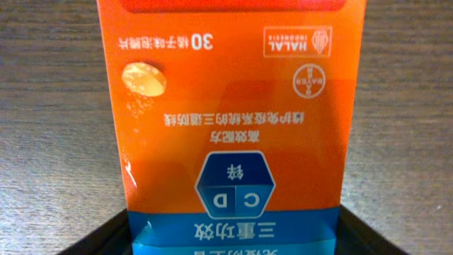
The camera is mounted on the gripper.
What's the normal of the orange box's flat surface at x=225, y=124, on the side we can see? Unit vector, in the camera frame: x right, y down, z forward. x=0.02, y=0.20, z=-0.98
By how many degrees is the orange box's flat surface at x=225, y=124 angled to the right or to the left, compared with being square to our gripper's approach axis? 1° right
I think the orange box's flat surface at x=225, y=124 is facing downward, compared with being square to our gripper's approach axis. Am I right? No
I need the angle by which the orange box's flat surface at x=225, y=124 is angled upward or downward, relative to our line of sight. 11° down
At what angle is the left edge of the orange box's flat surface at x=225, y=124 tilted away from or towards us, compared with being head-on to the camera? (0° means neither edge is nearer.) 1° towards
